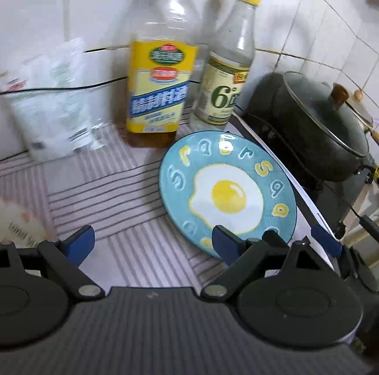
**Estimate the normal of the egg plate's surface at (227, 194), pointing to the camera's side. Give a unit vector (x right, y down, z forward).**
[0.25, -0.53, -0.81]

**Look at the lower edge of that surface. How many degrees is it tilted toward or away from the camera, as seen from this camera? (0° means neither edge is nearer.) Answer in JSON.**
{"direction": "toward", "degrees": 33}

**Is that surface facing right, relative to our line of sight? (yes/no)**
yes

